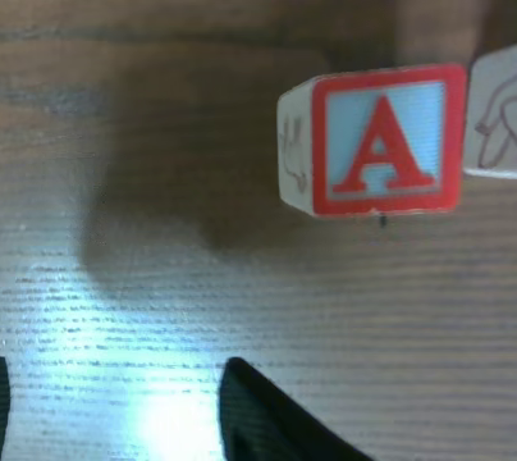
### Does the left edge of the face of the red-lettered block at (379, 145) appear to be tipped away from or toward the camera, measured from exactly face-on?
toward

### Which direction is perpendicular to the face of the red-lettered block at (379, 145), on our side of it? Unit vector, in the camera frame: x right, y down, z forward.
x=0.23, y=0.15, z=-0.96

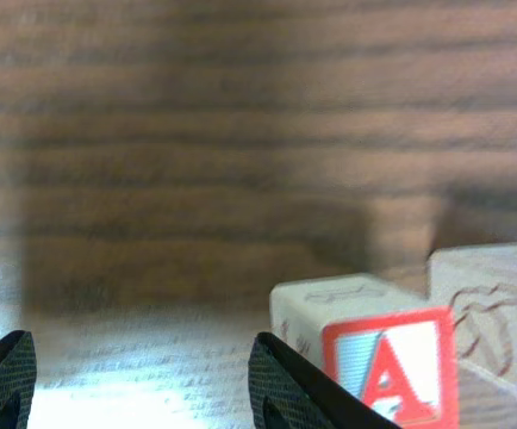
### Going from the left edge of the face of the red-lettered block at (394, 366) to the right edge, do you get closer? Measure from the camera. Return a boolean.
false

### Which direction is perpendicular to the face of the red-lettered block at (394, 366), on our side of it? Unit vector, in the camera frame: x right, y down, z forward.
x=0.38, y=0.03, z=-0.93

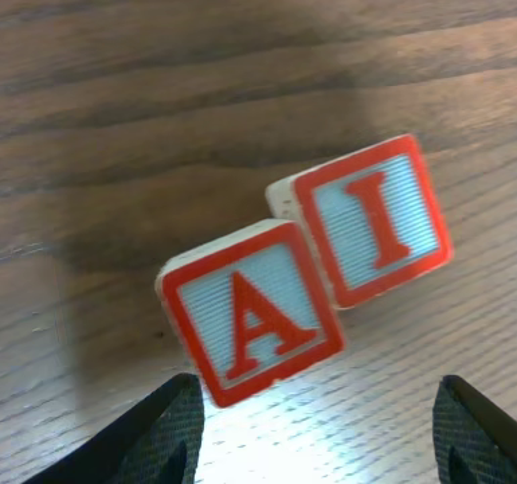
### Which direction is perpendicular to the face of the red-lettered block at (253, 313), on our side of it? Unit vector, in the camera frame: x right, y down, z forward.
x=0.10, y=0.05, z=-0.99

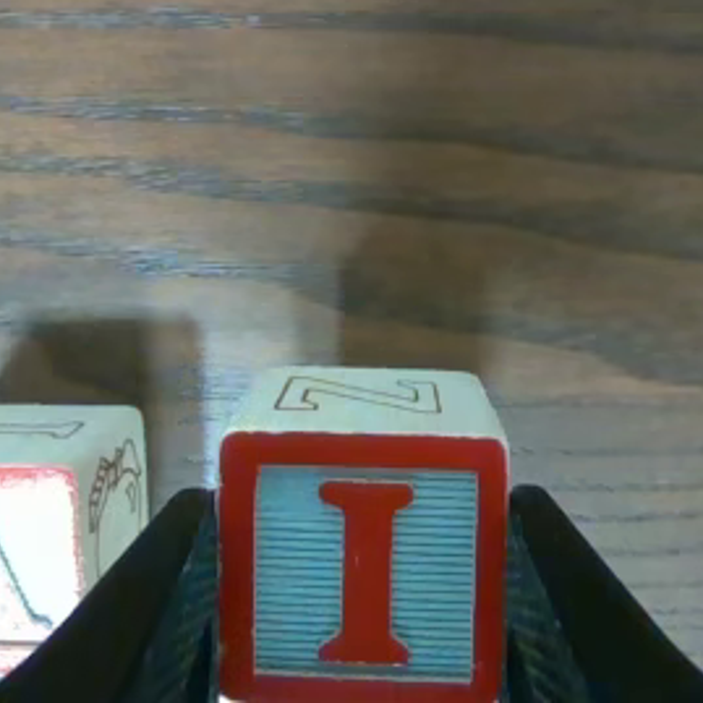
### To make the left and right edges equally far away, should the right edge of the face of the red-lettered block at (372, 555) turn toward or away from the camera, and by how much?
0°

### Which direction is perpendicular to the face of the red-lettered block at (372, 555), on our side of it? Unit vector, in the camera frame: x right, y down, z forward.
x=-0.03, y=0.04, z=-1.00

